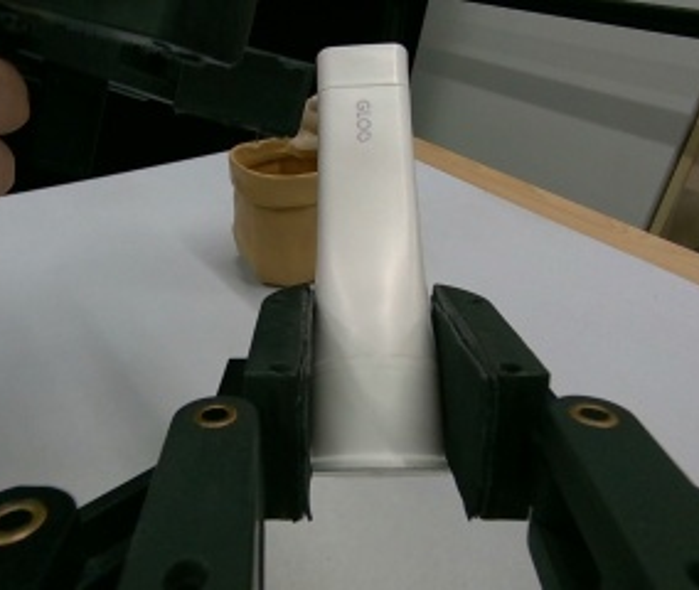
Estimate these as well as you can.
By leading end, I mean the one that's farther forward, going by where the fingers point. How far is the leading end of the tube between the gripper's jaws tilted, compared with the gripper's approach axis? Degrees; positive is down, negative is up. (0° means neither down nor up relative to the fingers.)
-50
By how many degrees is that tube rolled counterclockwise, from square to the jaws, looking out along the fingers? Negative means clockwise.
1
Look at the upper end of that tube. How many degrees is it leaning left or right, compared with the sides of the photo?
3° left
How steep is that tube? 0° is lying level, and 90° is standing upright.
33°
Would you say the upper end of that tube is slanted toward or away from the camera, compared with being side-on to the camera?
away
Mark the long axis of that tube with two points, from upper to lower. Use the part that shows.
(360, 45) and (379, 470)
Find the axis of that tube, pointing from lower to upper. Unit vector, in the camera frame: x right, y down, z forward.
(-0.02, -0.93, 0.37)
